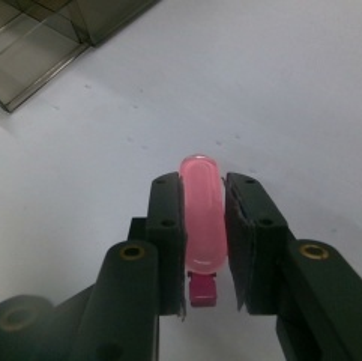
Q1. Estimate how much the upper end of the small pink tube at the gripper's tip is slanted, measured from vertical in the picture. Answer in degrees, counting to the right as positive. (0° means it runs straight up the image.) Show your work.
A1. Ends: upper (x=198, y=155); lower (x=208, y=274)
Result: -5

